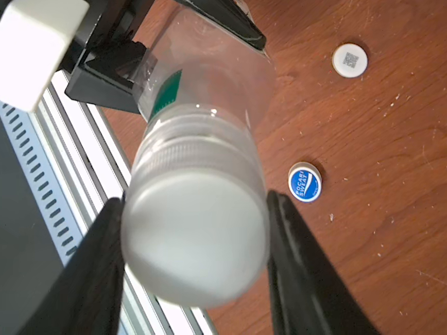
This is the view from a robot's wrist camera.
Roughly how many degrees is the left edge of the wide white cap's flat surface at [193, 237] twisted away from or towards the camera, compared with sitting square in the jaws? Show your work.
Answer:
Normal (right, down, forward): [0.03, 0.41, -0.91]
Line between the fingertips: [1.00, 0.00, 0.06]
Result: 1 degree away
